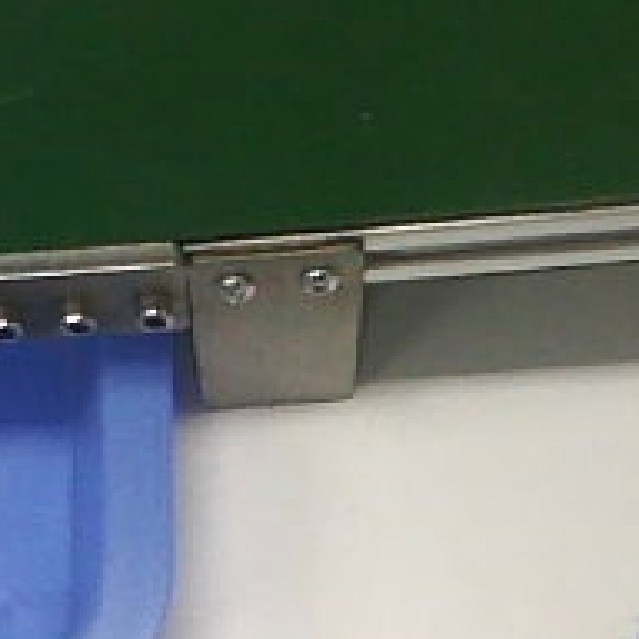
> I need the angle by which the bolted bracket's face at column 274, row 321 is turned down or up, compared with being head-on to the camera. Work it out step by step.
Normal (right, down, forward): (0.12, 0.88, -0.46)
Result: Down by 62°
